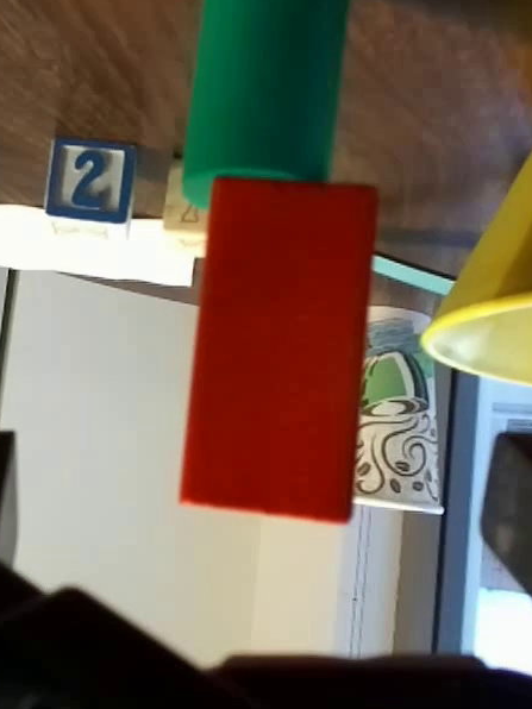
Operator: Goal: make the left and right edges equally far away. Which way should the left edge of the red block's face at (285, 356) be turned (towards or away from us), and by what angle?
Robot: Turn it 3 deg away from us.
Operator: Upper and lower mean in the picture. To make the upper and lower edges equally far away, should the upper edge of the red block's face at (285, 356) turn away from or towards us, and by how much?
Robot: Turn it 10 deg towards us.
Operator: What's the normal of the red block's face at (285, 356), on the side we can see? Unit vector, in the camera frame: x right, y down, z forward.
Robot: x=0.03, y=-0.18, z=-0.98
